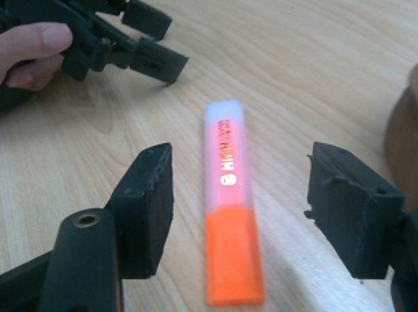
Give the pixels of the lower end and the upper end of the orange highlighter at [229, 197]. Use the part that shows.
[238, 304] and [221, 101]
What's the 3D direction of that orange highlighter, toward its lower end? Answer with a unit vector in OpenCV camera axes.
[0.03, 0.79, -0.61]
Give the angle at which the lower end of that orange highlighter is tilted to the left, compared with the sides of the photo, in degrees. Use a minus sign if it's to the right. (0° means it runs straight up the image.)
-5
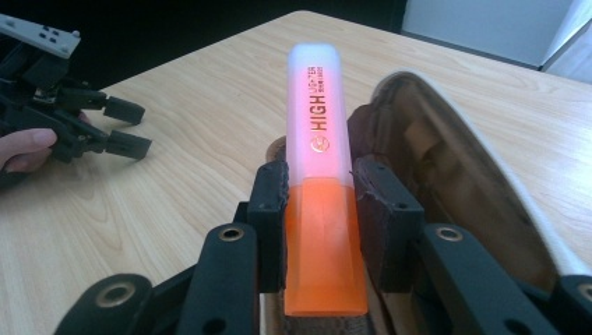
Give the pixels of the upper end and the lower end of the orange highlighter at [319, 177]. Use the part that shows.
[314, 43] and [325, 316]
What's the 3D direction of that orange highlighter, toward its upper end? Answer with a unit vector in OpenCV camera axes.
[0.00, -0.87, 0.50]
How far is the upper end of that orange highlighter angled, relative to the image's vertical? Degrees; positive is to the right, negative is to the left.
-2
